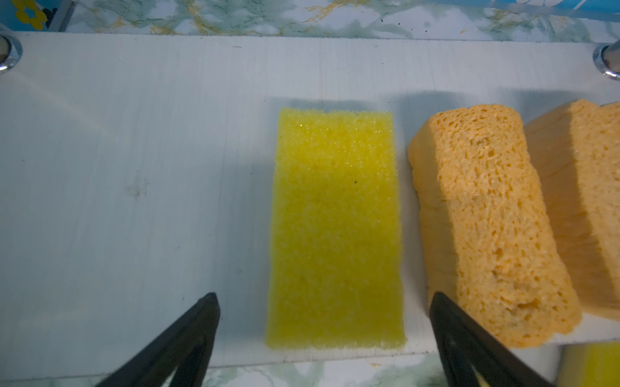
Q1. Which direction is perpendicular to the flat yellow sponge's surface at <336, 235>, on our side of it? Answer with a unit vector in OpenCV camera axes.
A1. (-0.01, -0.19, -0.98)

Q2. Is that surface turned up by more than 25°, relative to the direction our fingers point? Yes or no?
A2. yes

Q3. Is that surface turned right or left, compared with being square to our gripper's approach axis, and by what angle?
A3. 3° right

